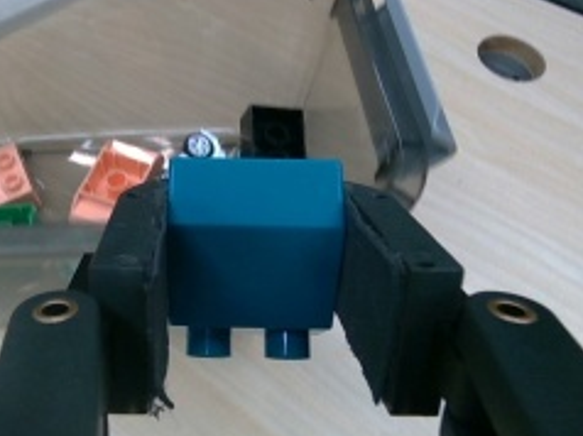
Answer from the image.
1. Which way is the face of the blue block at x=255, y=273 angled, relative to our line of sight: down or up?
down
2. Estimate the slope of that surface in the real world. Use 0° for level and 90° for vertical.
46°
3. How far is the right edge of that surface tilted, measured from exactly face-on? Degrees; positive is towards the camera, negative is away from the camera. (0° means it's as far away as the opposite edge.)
-3
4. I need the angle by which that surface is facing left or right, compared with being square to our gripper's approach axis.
left by 2°
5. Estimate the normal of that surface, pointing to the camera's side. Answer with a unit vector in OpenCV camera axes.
[0.12, 0.28, -0.95]
